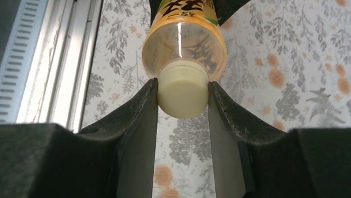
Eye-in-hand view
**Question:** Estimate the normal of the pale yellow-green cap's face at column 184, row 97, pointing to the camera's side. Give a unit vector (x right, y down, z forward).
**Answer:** x=-0.01, y=0.54, z=-0.84

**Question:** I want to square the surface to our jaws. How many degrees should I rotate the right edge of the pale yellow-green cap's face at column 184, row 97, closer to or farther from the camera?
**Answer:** turn it closer to the camera by 2 degrees

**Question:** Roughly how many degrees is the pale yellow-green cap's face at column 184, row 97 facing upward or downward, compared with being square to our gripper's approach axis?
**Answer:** up by 28 degrees

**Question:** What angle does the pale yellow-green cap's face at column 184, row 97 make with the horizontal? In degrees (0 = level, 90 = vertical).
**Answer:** 46 degrees

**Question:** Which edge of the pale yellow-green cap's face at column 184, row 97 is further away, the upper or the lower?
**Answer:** lower

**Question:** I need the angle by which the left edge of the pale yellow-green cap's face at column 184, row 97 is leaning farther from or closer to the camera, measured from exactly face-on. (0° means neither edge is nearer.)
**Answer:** closer by 2 degrees

